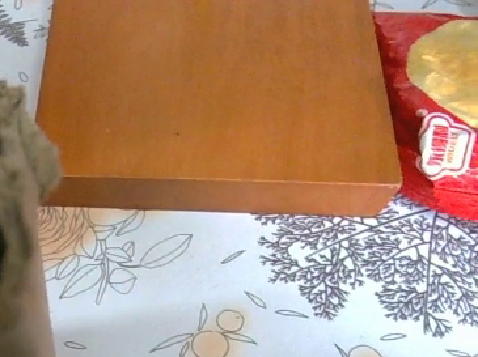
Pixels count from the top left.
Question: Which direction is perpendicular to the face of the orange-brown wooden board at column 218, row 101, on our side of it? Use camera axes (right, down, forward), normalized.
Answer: x=0.19, y=-0.59, z=-0.78

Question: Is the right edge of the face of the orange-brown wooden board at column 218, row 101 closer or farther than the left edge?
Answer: farther

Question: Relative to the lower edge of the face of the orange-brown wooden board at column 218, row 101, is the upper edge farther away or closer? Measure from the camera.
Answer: farther away

